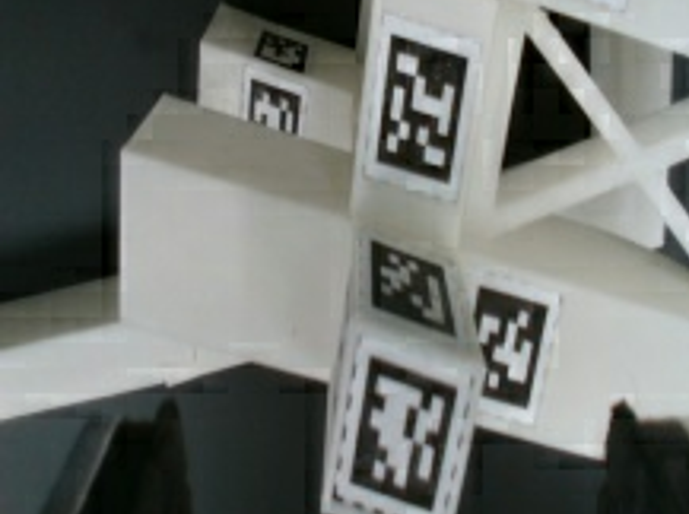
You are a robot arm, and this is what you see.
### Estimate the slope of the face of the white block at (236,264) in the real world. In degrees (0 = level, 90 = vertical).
1 deg

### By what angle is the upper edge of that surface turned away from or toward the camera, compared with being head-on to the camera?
25 deg toward the camera

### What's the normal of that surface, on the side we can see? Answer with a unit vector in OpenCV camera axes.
(-0.03, 0.41, -0.91)

